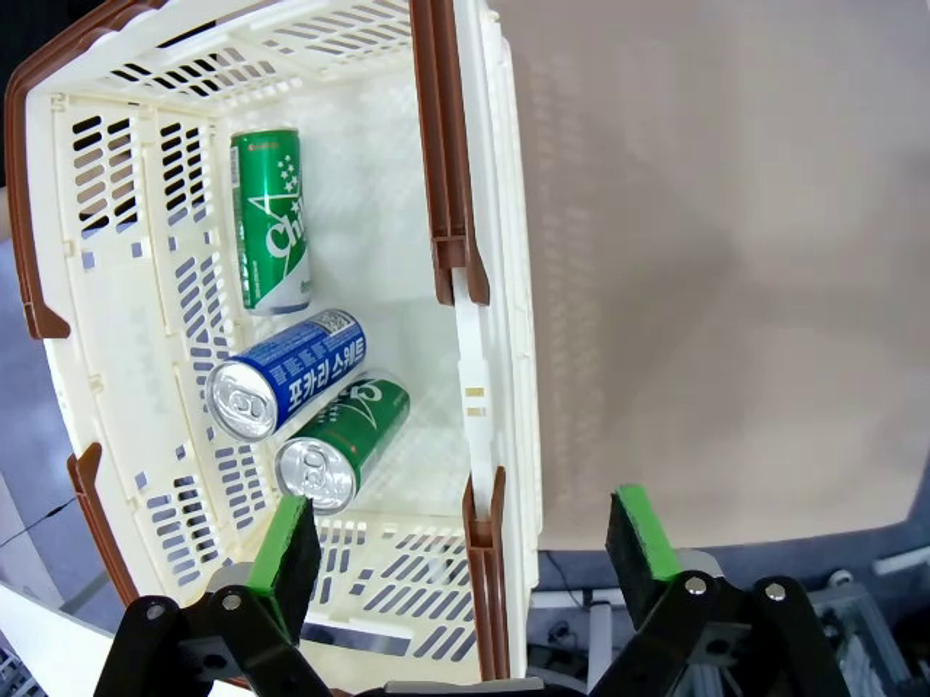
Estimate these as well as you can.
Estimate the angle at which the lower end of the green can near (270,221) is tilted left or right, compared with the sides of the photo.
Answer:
Right by 4°
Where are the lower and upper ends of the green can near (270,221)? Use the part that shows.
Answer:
(278,313) and (266,129)
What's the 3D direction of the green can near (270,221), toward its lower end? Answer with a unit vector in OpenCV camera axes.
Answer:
[0.05, 0.98, 0.22]
